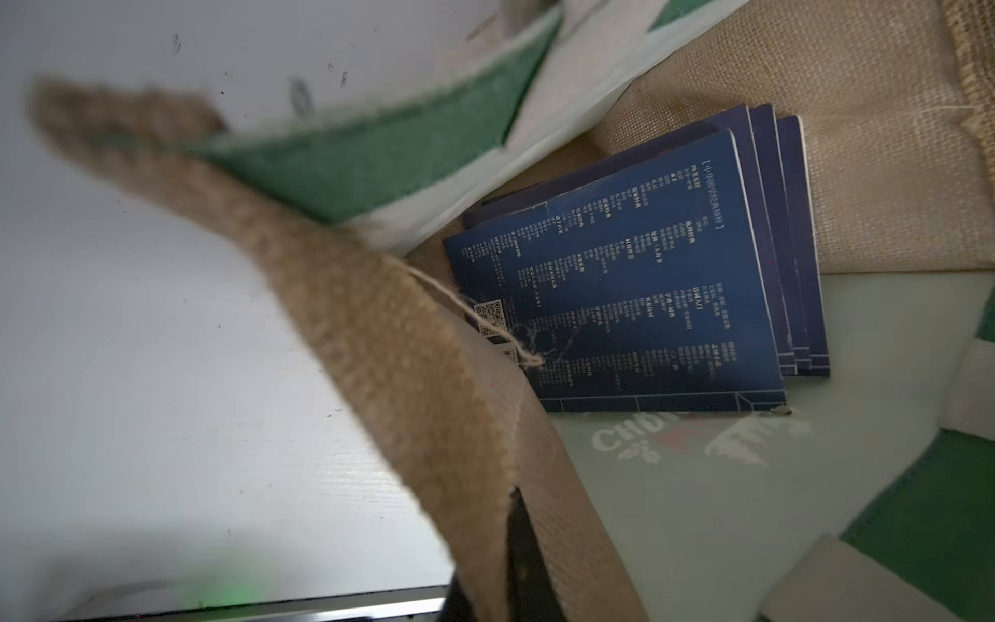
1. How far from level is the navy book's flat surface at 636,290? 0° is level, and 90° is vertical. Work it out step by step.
Normal (right, down, forward): (-0.42, 0.28, -0.86)
Up: (0.33, -0.02, -0.95)
Result: 48 degrees
